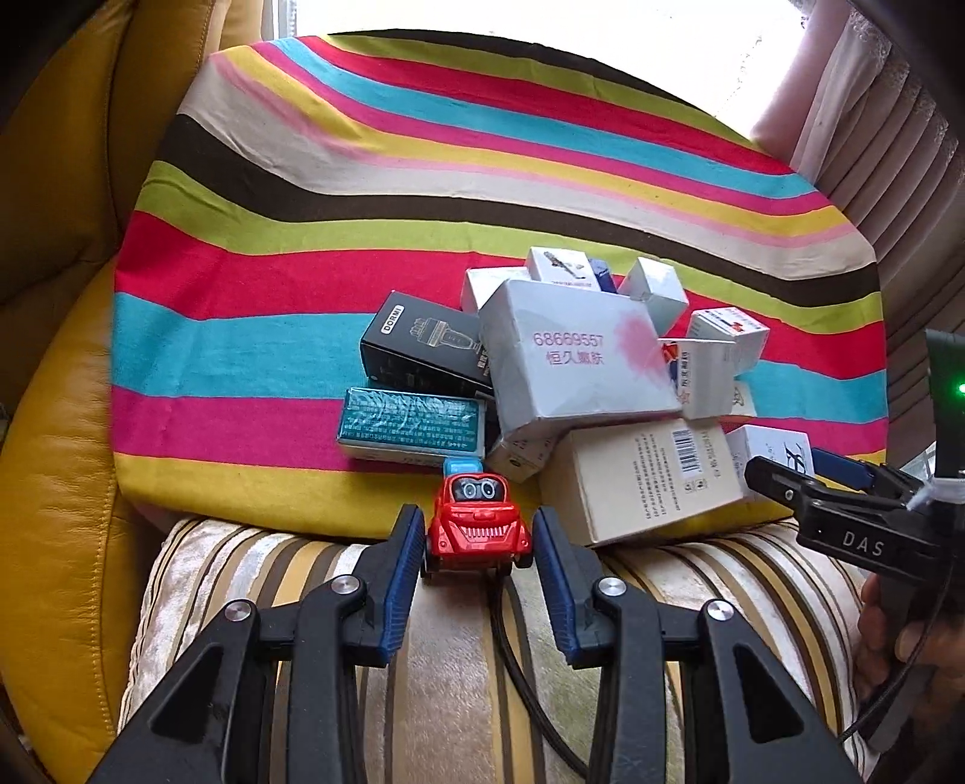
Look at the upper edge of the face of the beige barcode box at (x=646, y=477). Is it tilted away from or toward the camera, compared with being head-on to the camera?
away
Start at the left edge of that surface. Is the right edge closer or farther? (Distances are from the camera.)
farther
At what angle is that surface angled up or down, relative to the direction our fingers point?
up by 38°
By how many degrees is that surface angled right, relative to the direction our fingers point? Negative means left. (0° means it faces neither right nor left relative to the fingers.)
10
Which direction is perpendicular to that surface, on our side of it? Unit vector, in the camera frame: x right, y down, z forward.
[0.17, -0.44, -0.88]
